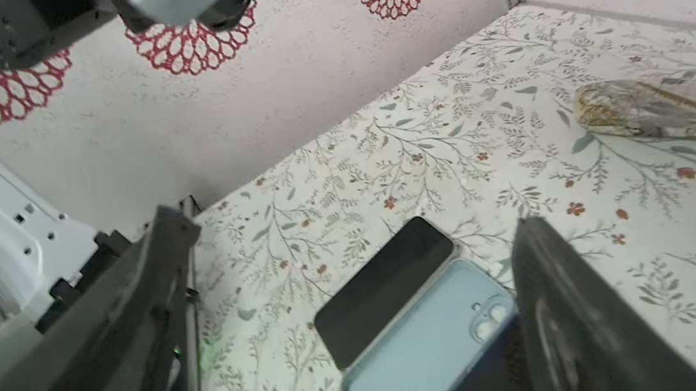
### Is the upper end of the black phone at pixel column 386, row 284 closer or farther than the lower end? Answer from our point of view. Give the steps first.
Ends: upper column 439, row 224; lower column 327, row 350
Axis, lower to upper (right, down, forward): x=0.76, y=-0.61, z=0.21
Result: farther

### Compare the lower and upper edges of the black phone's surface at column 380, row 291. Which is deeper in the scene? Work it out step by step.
Normal (right, down, forward): x=-0.41, y=-0.71, z=-0.57
Result: upper

